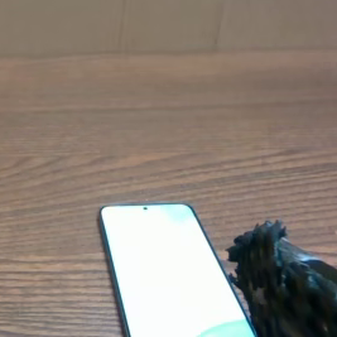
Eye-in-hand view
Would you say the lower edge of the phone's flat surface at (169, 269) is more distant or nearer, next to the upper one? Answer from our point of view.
Nearer

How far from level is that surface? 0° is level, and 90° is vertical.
1 degree

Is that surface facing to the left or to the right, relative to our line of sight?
Right

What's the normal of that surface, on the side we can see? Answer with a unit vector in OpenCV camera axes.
x=0.15, y=-0.78, z=-0.61

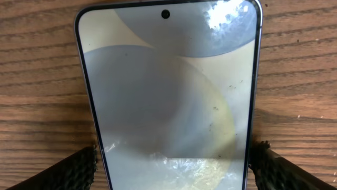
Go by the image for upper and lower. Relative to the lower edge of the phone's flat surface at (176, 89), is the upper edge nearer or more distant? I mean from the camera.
Nearer

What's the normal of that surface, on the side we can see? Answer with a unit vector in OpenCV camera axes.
x=-0.04, y=0.31, z=-0.95

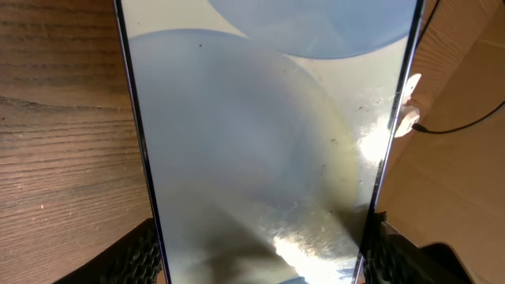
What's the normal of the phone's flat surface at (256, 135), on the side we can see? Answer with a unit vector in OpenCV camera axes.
x=0.03, y=0.42, z=-0.91

